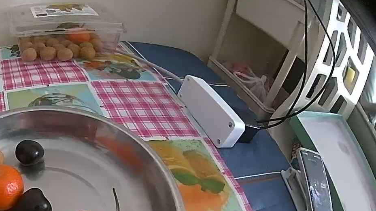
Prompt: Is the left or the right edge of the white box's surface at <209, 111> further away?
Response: left

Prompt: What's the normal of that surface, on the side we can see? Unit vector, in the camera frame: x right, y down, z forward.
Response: x=-0.69, y=-0.08, z=-0.72

